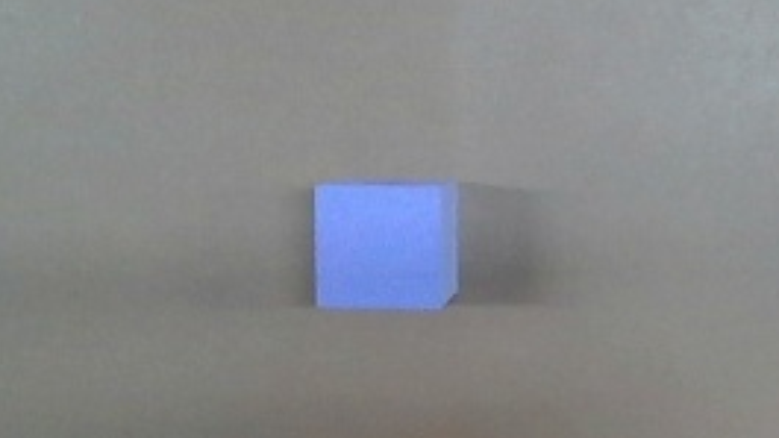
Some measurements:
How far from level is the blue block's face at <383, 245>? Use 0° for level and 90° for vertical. 0°
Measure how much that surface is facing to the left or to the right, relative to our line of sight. 13° left
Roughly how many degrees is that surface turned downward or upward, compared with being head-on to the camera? 7° down
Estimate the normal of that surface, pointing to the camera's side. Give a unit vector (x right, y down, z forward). x=-0.21, y=0.09, z=-0.97
